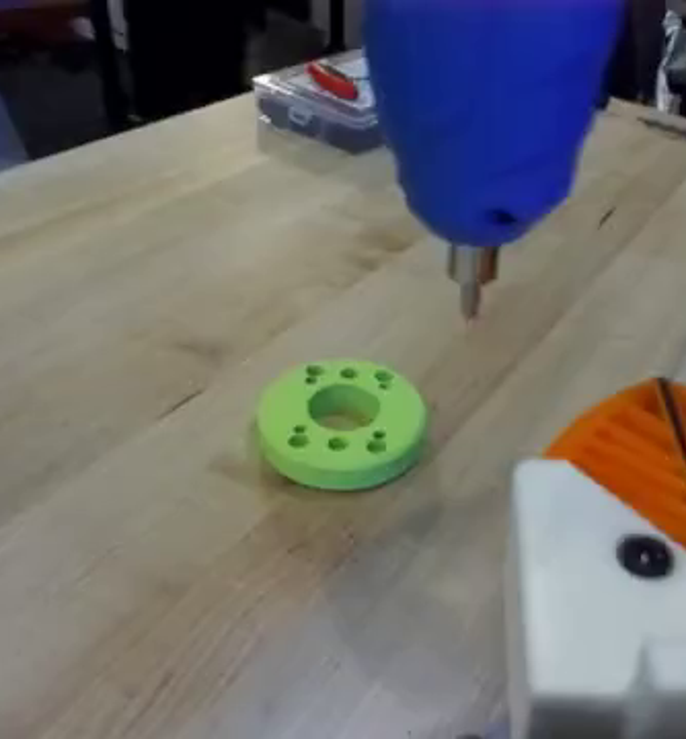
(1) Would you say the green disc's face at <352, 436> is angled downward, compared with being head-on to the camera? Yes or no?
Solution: no
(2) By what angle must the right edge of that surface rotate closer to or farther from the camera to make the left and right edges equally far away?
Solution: 0 deg
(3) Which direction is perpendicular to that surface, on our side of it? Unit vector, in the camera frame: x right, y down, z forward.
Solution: [0.00, -0.78, -0.62]
